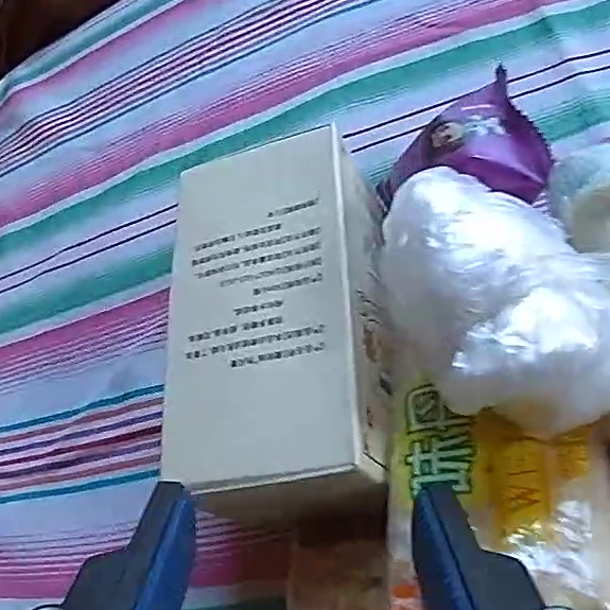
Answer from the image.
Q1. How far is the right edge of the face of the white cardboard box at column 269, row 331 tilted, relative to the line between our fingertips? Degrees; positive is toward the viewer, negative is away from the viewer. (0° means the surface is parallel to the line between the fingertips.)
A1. 23

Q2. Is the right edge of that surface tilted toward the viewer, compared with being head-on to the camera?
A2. yep

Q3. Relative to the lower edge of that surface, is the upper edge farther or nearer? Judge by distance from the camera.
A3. farther

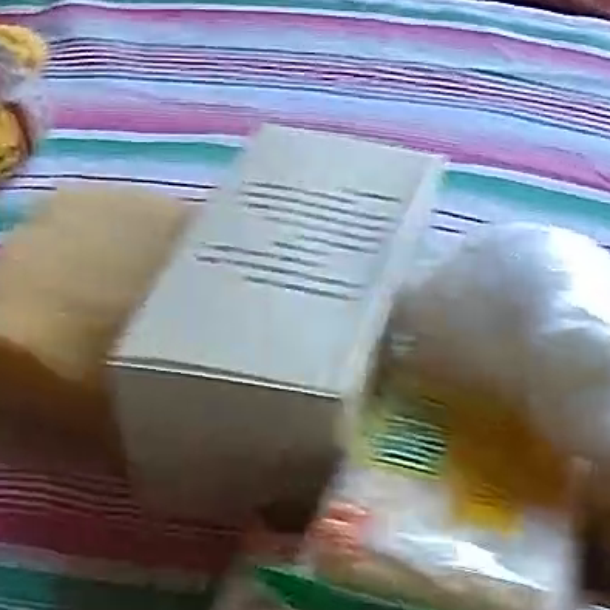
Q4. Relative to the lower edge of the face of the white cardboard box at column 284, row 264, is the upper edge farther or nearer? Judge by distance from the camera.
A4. farther

